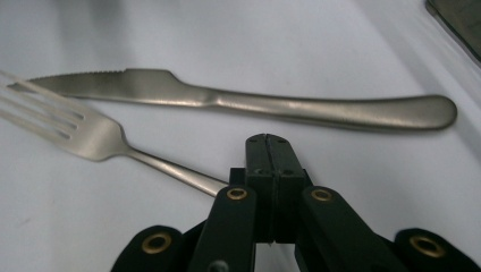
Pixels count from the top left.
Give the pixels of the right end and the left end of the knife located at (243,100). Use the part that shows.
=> (454,126) and (31,75)
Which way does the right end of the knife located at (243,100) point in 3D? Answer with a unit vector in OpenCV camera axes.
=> (0.98, 0.14, -0.14)
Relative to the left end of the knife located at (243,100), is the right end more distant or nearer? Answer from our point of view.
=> Nearer.
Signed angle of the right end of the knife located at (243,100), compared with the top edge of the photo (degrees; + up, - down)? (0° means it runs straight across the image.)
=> -7
